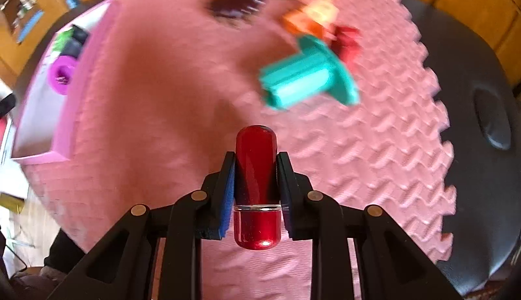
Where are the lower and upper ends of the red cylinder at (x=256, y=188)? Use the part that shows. (x=258, y=250) and (x=255, y=125)
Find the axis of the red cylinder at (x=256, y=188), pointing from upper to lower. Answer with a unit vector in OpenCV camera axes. [0.03, 0.96, -0.28]
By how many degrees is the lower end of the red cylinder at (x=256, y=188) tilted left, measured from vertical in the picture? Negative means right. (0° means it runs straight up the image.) -2
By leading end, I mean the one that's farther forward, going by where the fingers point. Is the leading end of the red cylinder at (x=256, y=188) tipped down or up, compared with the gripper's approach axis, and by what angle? 46° up
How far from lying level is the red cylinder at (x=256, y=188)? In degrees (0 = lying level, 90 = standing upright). 0°
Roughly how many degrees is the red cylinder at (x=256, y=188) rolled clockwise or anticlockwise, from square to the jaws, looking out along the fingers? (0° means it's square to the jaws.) 2° anticlockwise
